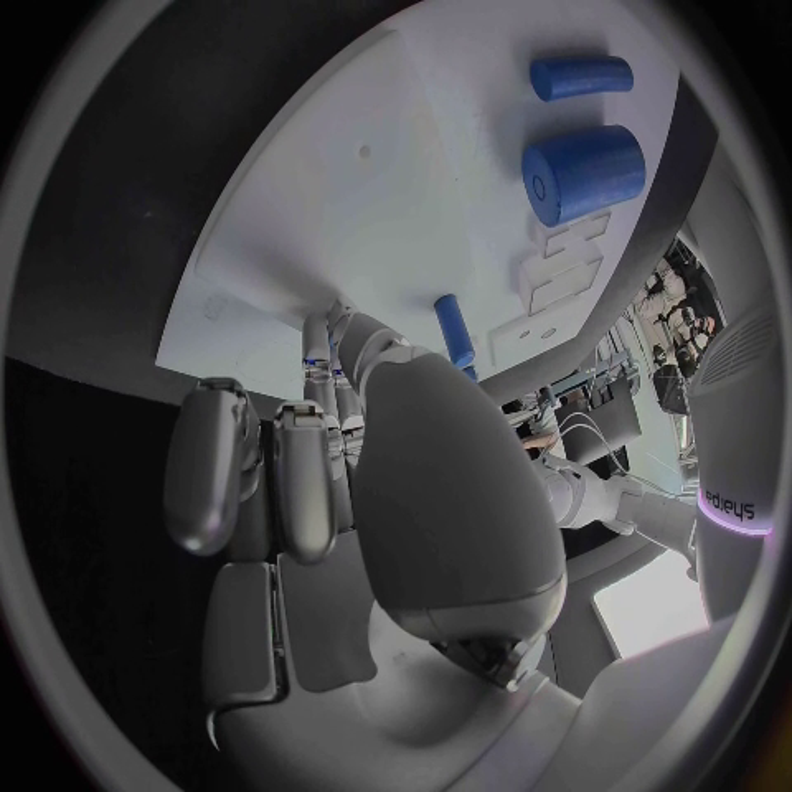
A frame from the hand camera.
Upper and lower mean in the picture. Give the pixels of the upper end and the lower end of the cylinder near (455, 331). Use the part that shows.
(443, 296) and (466, 367)
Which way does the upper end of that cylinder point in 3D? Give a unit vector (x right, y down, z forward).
(-0.22, -0.92, 0.31)
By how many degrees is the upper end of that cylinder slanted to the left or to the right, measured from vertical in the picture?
left by 18°
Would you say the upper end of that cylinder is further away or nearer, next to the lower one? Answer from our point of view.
further away
